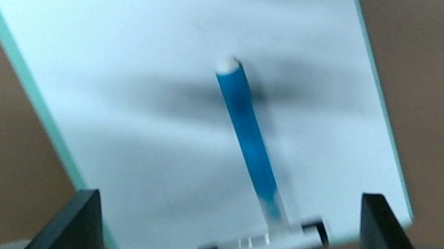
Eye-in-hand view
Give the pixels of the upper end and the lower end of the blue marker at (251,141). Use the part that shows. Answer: (226,59) and (277,229)
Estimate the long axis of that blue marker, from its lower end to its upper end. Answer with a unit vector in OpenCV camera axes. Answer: (-0.28, -0.83, -0.48)
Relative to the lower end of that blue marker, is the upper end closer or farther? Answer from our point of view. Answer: Closer
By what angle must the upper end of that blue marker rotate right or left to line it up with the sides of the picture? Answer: Turn it right by 17°
